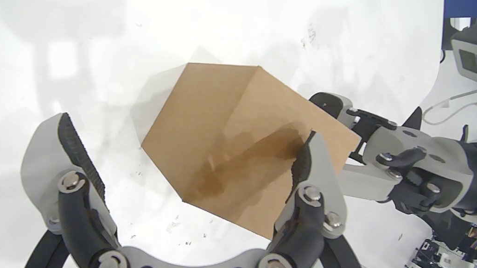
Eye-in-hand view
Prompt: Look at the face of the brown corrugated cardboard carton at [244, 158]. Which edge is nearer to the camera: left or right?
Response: left

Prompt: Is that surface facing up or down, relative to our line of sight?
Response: down

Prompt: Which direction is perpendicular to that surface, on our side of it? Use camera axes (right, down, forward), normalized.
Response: (0.35, 0.22, -0.91)

